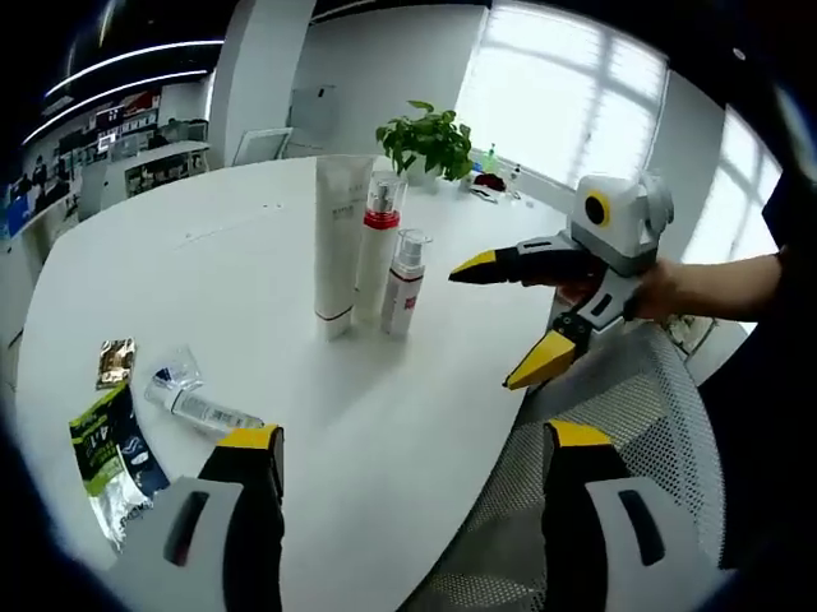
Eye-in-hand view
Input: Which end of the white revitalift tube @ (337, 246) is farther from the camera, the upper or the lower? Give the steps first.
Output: Ends: lower (335, 338); upper (344, 155)
Axis, upper to lower (right, down, forward): (-0.17, 0.78, 0.60)
Result: the lower end
